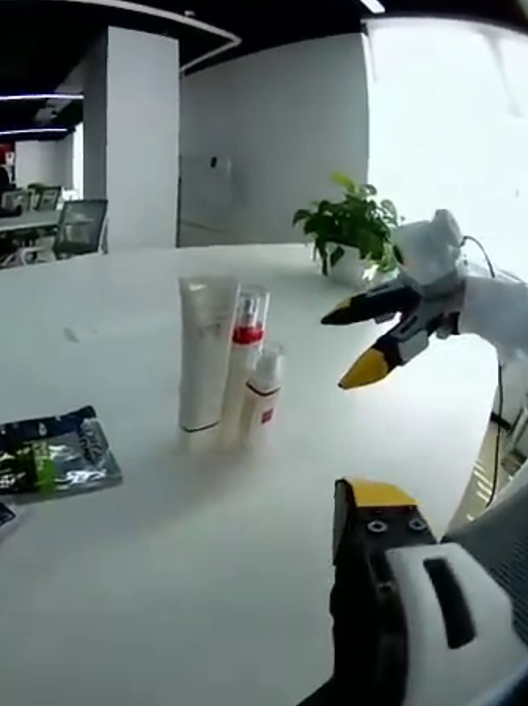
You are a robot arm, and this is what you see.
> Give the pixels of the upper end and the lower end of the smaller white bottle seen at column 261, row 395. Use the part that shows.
column 274, row 342 and column 247, row 446
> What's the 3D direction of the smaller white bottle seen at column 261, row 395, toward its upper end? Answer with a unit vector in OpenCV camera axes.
(0.20, -0.91, -0.35)
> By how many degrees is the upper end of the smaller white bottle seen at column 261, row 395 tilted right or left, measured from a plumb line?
1 deg right
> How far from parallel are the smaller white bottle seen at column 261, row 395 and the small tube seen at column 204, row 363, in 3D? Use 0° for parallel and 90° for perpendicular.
7 deg
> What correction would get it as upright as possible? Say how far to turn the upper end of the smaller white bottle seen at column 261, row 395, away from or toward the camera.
turn it 7 deg toward the camera
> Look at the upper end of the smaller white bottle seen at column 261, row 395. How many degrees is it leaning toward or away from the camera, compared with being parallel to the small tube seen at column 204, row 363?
6 deg away
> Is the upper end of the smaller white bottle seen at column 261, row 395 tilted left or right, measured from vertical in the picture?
right
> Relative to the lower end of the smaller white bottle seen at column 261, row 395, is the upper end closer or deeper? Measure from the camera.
closer
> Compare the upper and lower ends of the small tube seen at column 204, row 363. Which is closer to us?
upper
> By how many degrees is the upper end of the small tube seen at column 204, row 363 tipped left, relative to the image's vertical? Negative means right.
-4
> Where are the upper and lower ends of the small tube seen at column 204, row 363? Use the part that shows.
column 209, row 276 and column 196, row 449
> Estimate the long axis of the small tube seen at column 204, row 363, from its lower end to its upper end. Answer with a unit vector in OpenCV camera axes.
(0.14, -0.88, -0.45)
